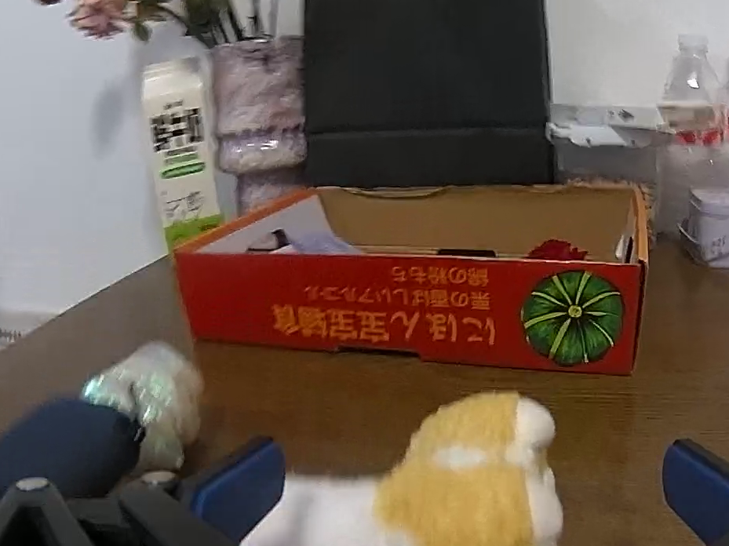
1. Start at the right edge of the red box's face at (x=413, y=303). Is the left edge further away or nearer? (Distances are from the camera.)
Further away.
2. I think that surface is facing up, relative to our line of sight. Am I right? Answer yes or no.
No.
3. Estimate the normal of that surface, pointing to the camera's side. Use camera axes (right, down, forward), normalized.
[-0.40, 0.37, -0.84]
